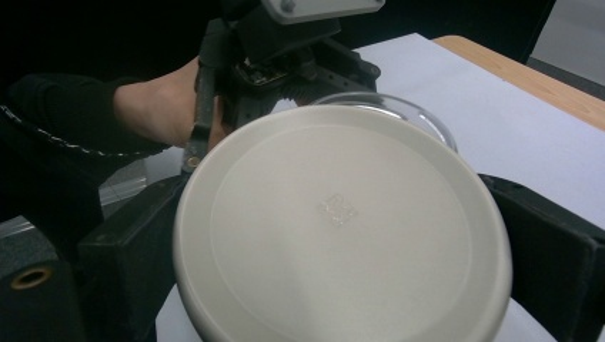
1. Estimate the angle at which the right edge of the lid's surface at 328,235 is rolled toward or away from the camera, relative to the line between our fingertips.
0 degrees
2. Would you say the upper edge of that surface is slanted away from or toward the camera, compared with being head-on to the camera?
away from the camera
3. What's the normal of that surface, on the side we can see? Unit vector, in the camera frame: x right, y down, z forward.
[0.02, -0.56, -0.83]
